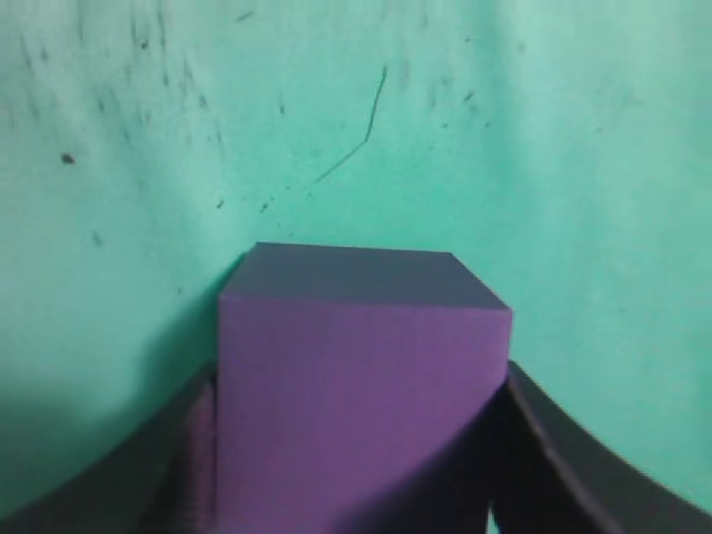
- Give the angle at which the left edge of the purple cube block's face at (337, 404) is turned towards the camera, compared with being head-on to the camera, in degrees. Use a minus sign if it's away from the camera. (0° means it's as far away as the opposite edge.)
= 1
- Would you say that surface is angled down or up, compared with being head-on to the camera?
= Down
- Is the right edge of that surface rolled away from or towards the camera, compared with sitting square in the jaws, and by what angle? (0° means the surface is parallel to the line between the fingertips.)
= Away from the camera by 2°
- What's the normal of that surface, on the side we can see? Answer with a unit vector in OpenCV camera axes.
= [0.05, 0.19, -0.98]
